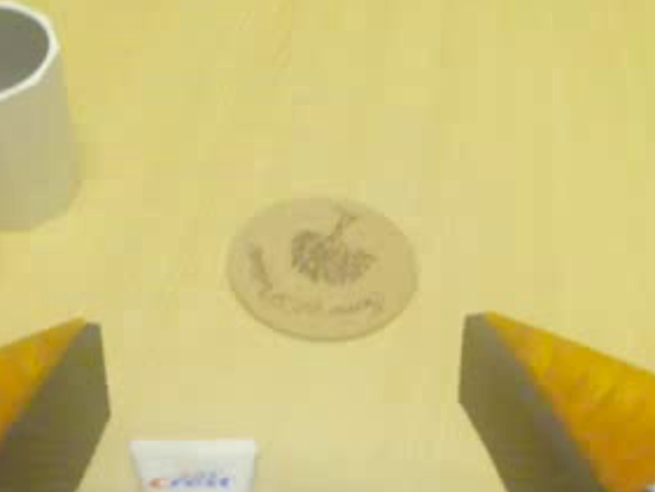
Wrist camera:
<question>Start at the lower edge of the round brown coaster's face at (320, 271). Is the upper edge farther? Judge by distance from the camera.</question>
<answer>Yes</answer>
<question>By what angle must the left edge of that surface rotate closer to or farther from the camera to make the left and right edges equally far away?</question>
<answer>Turn it farther from the camera by 8°</answer>
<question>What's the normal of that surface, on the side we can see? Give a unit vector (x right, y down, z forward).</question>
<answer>(0.13, -0.51, -0.85)</answer>
